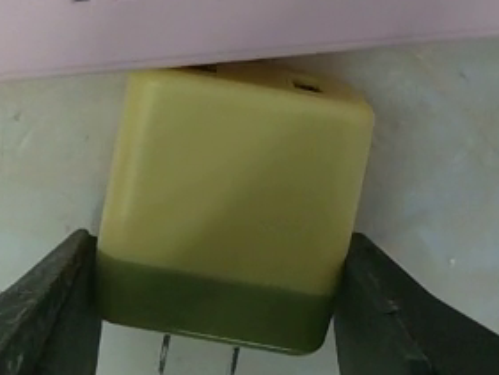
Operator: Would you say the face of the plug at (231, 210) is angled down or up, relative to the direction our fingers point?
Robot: up
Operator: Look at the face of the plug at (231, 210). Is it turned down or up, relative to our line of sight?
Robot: down
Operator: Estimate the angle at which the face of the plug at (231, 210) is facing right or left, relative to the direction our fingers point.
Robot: 0°
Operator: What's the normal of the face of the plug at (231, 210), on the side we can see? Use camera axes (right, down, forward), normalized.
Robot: x=0.01, y=0.29, z=-0.96
